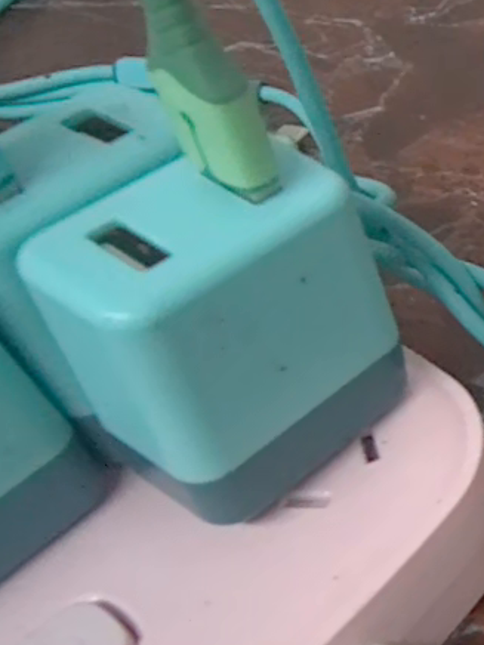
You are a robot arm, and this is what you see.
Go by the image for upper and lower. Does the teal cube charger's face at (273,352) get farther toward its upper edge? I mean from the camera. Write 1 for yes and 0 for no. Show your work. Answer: Normal (right, down, forward): (0.54, 0.39, -0.75)
Result: 0
